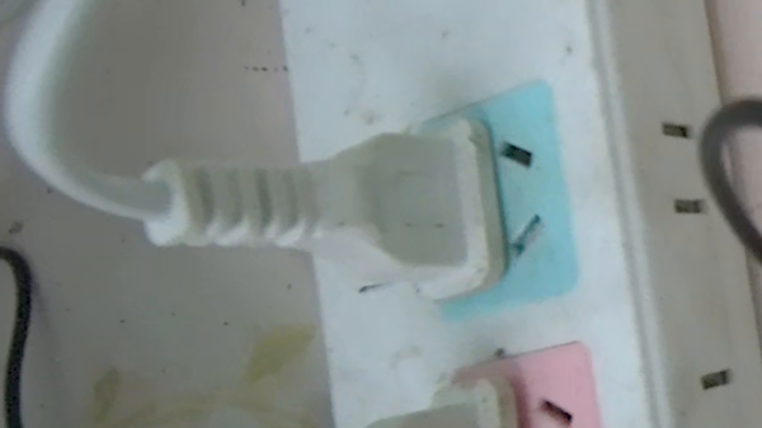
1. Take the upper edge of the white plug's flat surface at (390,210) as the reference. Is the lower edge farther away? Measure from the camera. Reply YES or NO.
NO
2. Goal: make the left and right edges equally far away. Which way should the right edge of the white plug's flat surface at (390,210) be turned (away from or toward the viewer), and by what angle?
Turn it 13° toward the viewer
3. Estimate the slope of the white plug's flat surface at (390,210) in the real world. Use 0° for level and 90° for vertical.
69°
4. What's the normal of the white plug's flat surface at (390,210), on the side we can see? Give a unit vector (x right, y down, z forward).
x=0.21, y=-0.14, z=-0.97
